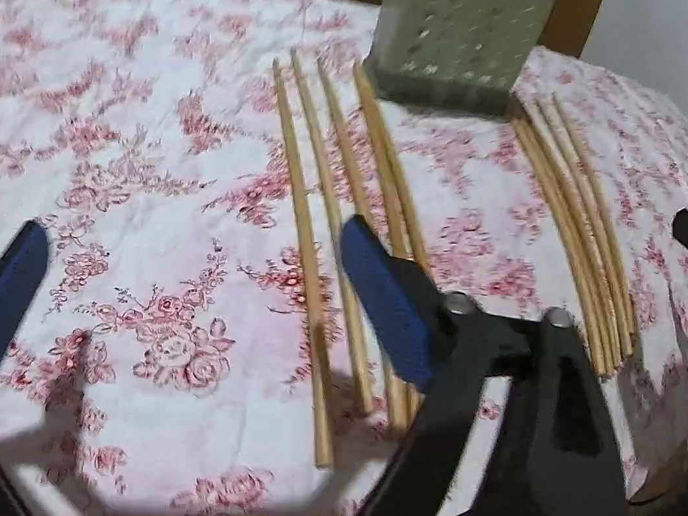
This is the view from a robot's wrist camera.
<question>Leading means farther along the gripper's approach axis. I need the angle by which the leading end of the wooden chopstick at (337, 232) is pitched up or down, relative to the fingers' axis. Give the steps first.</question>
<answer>Ends: upper (292, 49); lower (363, 415)
Axis, lower to upper (right, down, forward): (-0.18, -0.87, 0.46)
Fingers: (-0.33, -0.58, 0.74)
Result: 25° up</answer>
